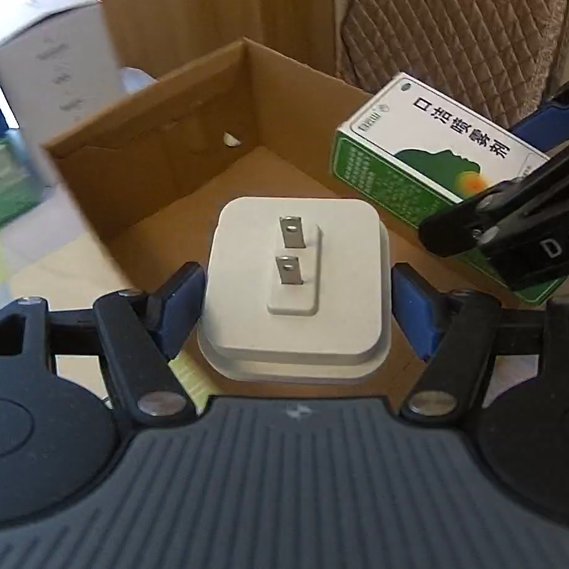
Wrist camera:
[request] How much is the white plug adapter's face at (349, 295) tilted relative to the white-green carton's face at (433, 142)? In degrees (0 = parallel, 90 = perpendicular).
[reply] 11°.
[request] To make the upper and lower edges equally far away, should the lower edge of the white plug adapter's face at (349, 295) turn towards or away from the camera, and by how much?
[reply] Turn it away from the camera by 30°.
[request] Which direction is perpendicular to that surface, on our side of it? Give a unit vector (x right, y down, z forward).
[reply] (-0.12, -0.52, -0.84)
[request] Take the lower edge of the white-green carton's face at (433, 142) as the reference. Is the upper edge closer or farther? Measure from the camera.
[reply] Farther.
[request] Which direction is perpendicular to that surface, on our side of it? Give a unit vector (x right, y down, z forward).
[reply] (0.01, -0.41, -0.91)
